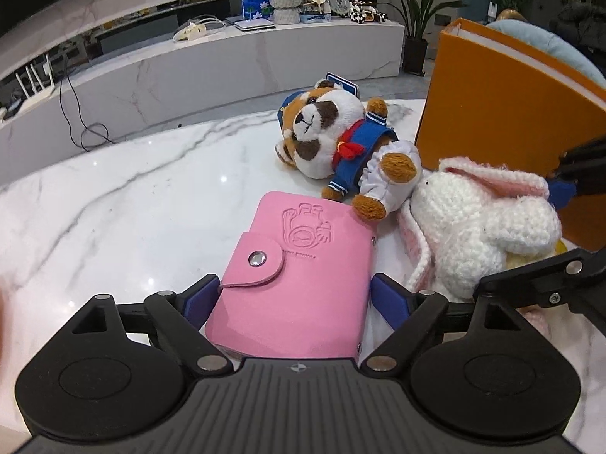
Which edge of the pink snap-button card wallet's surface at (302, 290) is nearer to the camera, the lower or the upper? The lower edge.
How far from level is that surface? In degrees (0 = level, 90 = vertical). 3 degrees.
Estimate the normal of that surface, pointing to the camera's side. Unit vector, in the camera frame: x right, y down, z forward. [0.01, -0.60, -0.80]
